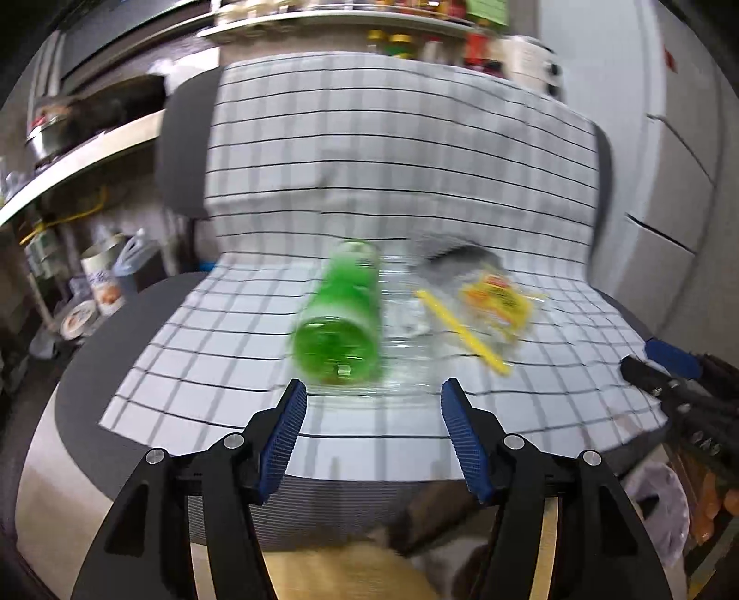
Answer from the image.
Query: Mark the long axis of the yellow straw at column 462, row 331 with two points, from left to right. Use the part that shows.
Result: column 416, row 289 and column 507, row 375
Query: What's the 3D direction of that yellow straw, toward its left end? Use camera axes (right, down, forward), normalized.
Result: x=-0.69, y=-0.66, z=0.32
